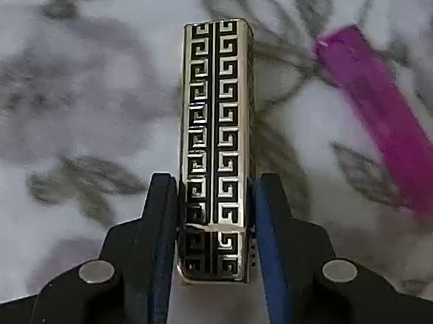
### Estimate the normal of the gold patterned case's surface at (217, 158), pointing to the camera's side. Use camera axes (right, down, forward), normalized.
[-0.13, -0.19, -0.97]

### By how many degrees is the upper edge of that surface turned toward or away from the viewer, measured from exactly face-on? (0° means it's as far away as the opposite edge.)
Away from the viewer by 11°

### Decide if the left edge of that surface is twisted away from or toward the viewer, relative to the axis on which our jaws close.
Away from the viewer

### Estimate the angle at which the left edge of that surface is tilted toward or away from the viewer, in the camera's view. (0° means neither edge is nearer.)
Away from the viewer by 7°

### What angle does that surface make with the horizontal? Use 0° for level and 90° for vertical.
21°

